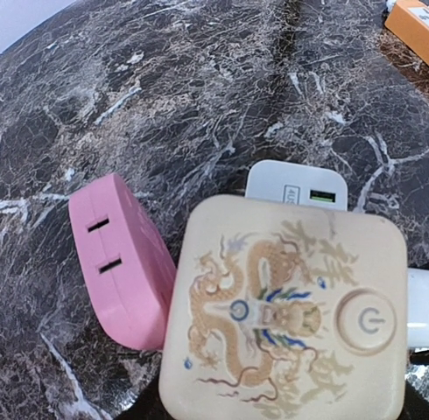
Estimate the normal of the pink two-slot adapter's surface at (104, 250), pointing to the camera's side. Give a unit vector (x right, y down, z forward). (-0.11, -0.45, -0.89)
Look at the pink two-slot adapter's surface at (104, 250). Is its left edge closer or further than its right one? Further
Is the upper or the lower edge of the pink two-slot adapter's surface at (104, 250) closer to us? Lower
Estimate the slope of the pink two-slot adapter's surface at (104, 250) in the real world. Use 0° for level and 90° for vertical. 6 degrees
